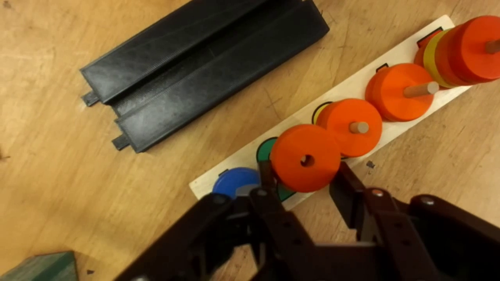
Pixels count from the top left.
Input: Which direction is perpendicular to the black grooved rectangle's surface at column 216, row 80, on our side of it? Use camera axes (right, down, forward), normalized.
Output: [0.08, 0.02, -1.00]
